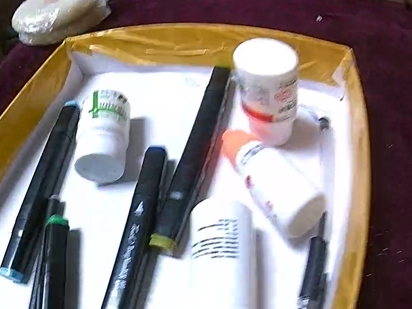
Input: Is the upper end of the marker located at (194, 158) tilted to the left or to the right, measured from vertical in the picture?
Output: Right
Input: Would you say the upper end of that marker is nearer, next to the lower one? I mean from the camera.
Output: No
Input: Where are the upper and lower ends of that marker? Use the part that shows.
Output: (222, 66) and (160, 250)
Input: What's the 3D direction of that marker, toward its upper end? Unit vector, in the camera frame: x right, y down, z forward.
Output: (0.27, -0.77, 0.58)
